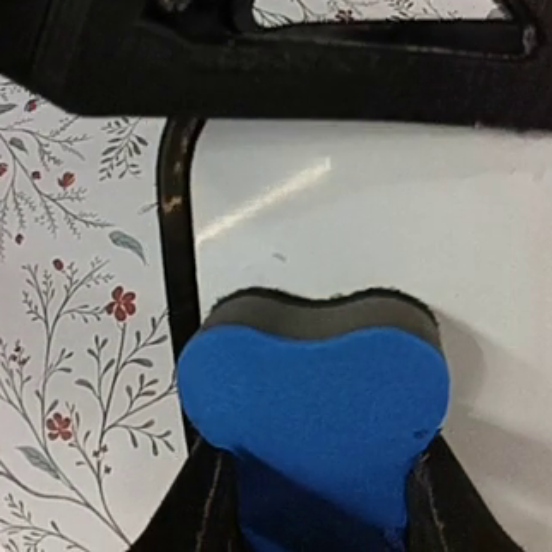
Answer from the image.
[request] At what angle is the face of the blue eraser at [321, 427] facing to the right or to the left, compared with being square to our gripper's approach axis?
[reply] 4° to the left
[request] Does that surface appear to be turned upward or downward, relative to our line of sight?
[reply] Downward
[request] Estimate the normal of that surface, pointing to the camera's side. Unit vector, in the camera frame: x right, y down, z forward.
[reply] x=-0.13, y=0.33, z=-0.93
